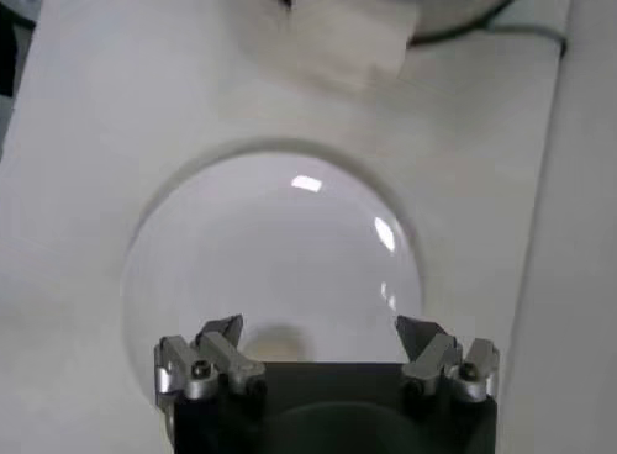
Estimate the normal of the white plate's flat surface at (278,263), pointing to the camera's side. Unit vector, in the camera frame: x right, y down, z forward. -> [0.15, 0.00, -0.99]
